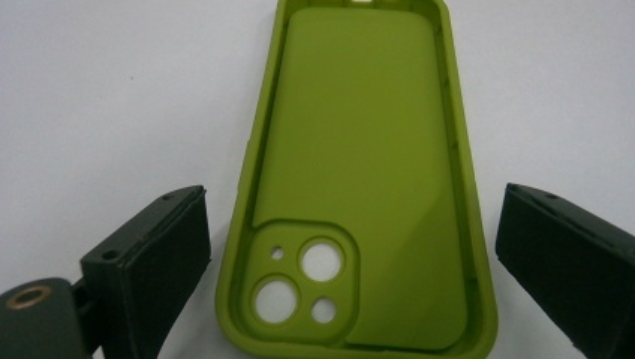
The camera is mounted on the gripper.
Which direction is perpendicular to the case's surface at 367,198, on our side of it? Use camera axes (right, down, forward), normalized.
(-0.01, -0.44, -0.90)

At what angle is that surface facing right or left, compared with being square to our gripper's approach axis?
1 deg left

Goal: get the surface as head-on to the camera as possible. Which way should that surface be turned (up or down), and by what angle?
turn it 23 deg down

